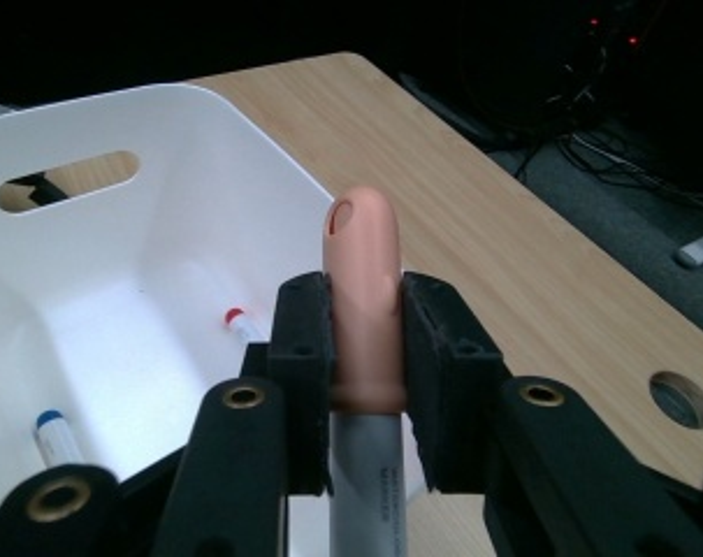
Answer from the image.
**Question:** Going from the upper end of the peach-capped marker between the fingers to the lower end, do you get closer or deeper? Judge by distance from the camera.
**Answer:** Closer.

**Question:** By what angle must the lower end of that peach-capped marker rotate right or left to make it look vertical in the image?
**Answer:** Turn it left by 3 degrees.

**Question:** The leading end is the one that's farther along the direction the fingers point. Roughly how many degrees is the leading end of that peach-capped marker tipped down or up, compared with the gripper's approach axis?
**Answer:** Up by 49 degrees.

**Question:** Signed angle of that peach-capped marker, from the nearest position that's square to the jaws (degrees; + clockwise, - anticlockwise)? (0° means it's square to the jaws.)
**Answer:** -1

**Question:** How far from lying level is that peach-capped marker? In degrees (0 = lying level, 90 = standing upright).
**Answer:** 16 degrees.

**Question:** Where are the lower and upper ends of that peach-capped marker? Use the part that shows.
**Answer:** column 371, row 414 and column 360, row 186

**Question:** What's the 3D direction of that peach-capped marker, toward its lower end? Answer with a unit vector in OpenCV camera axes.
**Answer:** x=0.03, y=0.92, z=-0.40

